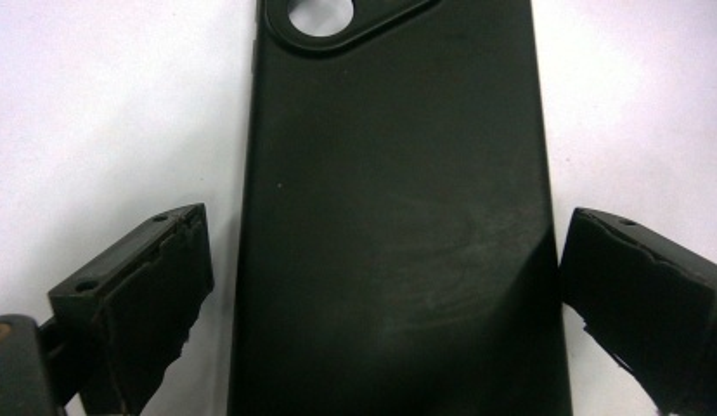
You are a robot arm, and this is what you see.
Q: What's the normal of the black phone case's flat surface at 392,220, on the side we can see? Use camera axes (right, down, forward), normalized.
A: (0.04, -0.17, -0.99)
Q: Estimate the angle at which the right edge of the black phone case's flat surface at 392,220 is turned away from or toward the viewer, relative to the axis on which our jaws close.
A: 1 deg away from the viewer
